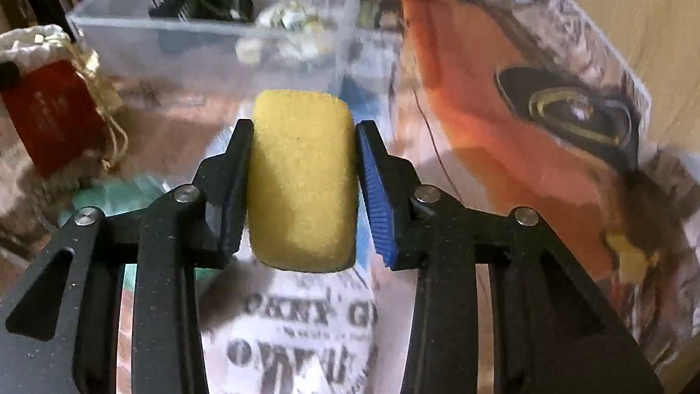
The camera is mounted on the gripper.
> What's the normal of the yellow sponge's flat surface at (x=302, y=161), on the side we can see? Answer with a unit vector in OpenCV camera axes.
x=0.04, y=-0.39, z=-0.92
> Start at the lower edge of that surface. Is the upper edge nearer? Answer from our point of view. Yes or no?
No.
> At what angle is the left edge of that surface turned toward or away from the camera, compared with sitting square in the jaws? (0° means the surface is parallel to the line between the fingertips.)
4 degrees away.
